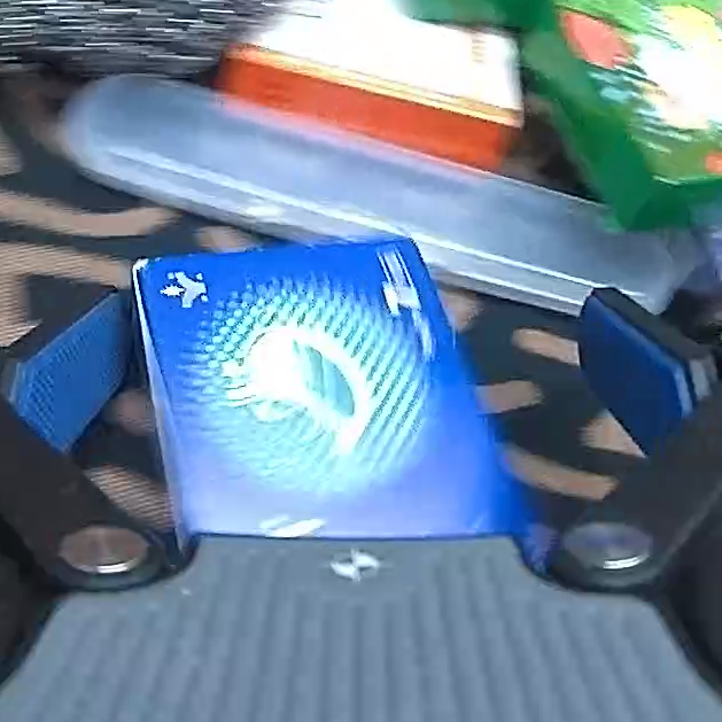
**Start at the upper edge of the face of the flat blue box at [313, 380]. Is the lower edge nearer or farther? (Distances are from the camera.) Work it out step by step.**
Normal (right, down, forward): [0.11, -0.42, -0.90]
Result: Nearer.

